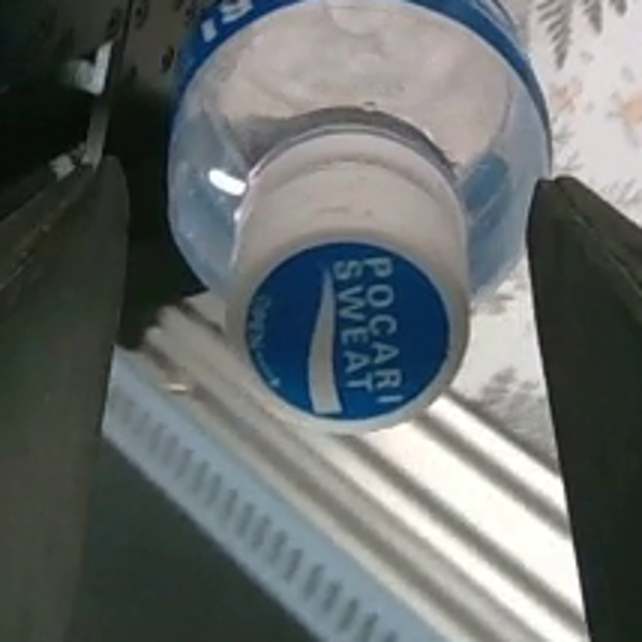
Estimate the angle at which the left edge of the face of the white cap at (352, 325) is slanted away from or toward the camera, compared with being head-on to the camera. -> 3° away from the camera
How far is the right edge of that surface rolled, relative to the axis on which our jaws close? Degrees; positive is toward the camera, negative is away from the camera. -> 3
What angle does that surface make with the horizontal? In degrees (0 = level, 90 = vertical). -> 38°
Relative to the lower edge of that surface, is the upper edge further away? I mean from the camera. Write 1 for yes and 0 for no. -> 0
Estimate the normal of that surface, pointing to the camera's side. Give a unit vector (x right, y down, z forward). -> [-0.07, 0.47, -0.88]
